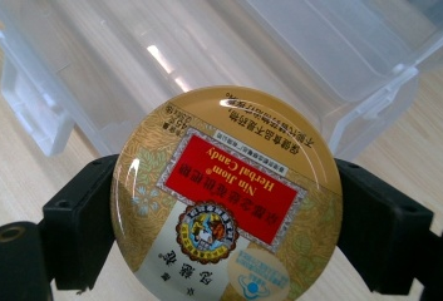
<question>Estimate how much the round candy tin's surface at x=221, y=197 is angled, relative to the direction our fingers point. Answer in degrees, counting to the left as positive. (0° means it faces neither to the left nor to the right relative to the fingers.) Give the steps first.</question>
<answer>Normal (right, down, forward): x=0.08, y=-0.08, z=-0.99
Fingers: x=-0.10, y=-0.31, z=0.95
Result: 2</answer>
